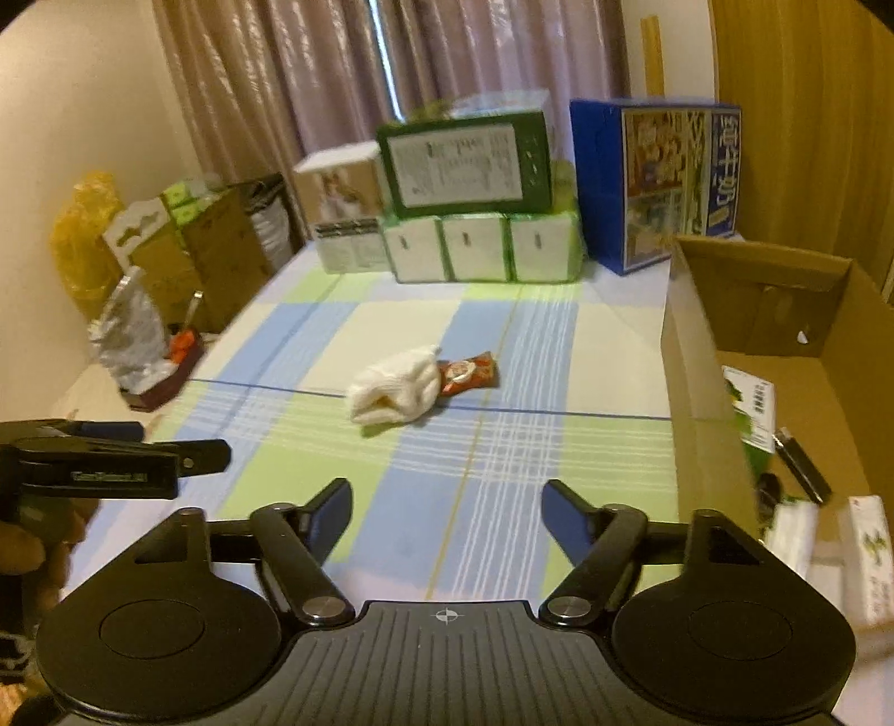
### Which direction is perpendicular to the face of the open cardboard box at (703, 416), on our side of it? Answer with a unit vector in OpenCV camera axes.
(-0.94, -0.01, 0.34)

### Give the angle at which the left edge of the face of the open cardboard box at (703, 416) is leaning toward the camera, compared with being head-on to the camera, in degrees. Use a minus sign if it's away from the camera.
-74

